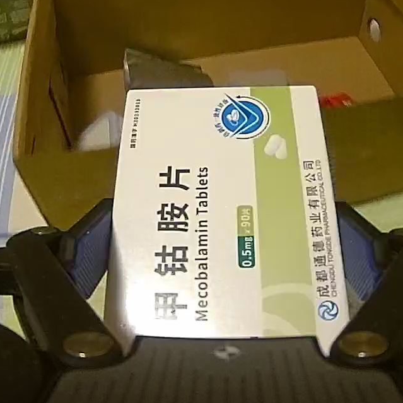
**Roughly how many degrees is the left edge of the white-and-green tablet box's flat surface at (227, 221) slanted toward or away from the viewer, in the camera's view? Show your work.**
Normal (right, down, forward): x=-0.07, y=-0.42, z=-0.91
Result: away by 2°

